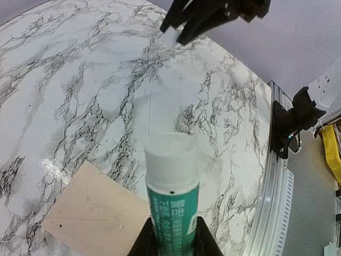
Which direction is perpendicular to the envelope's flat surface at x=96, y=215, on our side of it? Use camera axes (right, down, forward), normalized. (0.38, -0.44, -0.82)
